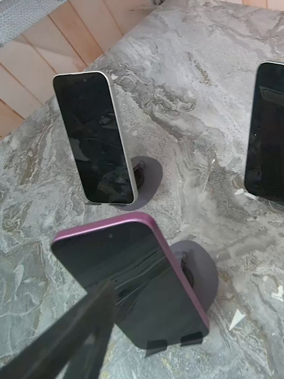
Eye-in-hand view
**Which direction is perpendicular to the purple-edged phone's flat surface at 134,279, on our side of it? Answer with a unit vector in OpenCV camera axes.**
[-0.19, 0.61, -0.77]

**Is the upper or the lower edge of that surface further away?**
the lower edge

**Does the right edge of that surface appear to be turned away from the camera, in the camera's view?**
no

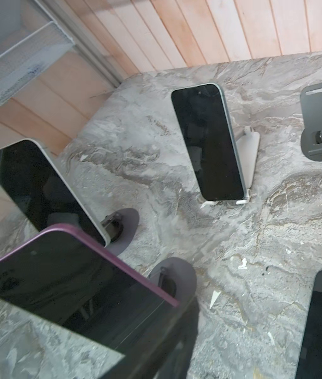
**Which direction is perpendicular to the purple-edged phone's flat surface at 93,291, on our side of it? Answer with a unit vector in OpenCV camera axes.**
[-0.07, 0.39, -0.92]

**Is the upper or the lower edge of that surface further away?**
the lower edge

